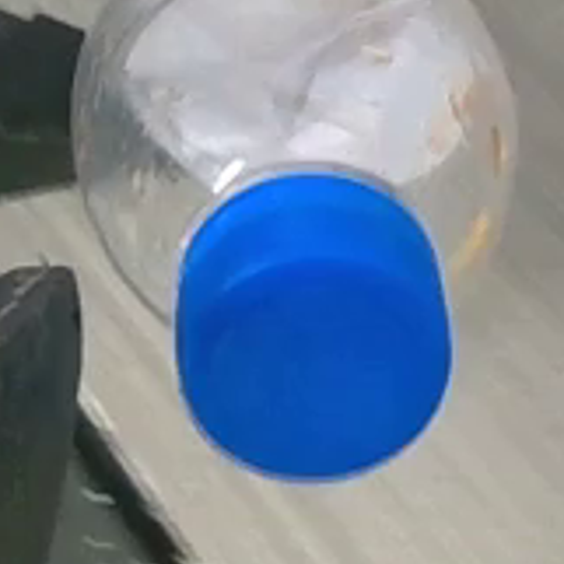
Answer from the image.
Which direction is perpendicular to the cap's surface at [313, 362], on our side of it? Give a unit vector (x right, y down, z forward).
(-0.10, 0.34, -0.93)
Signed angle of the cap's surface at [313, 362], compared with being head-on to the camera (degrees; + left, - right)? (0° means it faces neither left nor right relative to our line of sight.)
5
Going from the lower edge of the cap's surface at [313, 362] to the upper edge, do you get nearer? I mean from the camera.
yep
